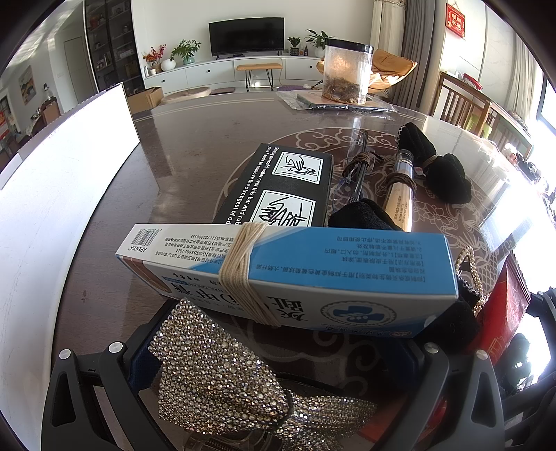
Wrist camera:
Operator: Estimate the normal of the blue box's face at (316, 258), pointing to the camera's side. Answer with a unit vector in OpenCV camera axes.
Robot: [-0.21, -0.65, -0.73]
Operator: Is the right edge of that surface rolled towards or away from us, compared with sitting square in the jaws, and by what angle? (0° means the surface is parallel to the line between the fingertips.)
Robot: 14 degrees towards us
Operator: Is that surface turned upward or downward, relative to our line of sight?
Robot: upward
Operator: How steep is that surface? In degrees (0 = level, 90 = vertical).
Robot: 13 degrees
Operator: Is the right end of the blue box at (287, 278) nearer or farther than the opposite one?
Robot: nearer
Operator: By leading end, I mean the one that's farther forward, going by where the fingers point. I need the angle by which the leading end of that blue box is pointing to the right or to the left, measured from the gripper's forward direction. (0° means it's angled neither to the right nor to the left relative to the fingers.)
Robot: 71 degrees to the left
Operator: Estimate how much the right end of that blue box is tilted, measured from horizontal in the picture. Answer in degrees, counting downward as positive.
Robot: 7
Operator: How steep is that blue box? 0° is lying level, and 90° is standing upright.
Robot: 12 degrees
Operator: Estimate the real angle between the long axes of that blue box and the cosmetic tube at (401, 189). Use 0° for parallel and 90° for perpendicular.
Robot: 77 degrees
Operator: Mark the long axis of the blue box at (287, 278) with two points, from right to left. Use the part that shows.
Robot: (459, 290) and (116, 248)
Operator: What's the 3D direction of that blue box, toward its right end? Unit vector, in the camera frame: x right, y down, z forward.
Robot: [0.96, 0.05, -0.29]
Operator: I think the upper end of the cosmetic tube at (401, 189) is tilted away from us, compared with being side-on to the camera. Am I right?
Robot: yes
